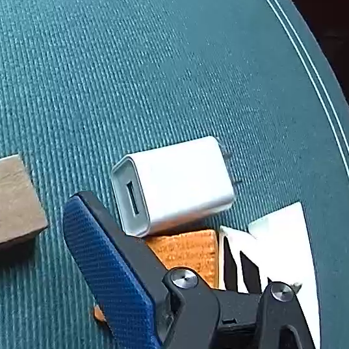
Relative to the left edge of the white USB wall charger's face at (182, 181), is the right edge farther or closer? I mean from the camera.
Farther
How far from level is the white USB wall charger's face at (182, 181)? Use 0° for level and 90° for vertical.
5 degrees
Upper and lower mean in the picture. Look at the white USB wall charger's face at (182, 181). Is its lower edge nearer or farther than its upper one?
Nearer
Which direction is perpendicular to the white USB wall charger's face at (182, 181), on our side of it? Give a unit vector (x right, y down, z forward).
x=0.52, y=-0.34, z=-0.79
